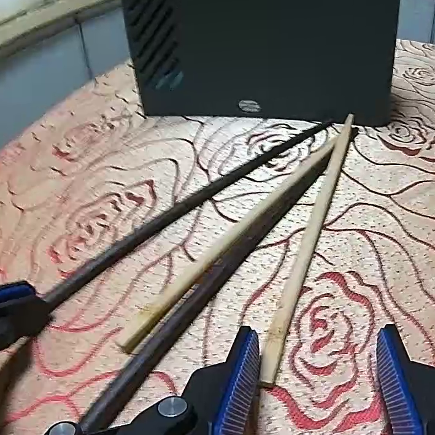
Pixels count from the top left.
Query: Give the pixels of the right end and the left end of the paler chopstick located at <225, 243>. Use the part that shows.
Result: <337, 143> and <120, 347>
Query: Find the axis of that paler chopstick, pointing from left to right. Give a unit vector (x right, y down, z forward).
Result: [0.66, -0.56, 0.49]
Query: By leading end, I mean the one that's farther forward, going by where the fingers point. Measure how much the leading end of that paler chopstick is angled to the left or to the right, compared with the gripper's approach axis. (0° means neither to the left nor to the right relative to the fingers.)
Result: 35 degrees to the right
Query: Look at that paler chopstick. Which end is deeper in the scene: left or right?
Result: the right end
